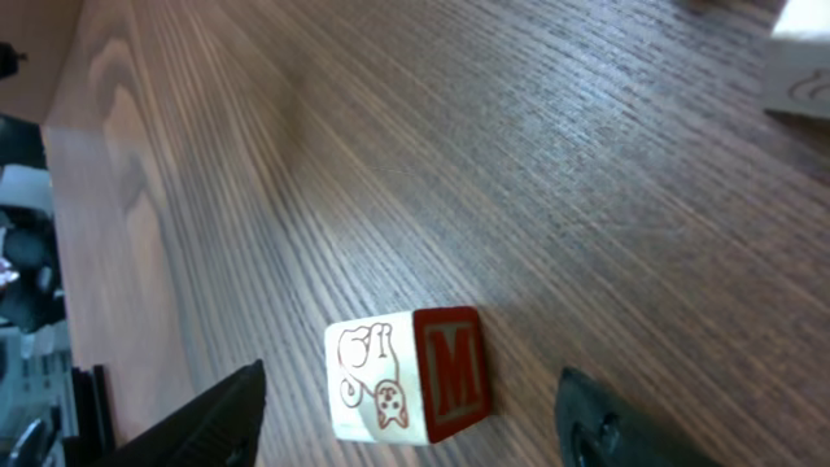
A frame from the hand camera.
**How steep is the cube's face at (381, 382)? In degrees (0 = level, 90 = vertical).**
2 degrees.

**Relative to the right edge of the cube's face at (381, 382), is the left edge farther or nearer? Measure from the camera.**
Farther.

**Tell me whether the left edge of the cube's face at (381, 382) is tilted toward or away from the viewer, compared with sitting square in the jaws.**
Away.

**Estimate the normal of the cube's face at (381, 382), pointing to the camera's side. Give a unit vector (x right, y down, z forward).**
[-0.59, -0.11, -0.80]

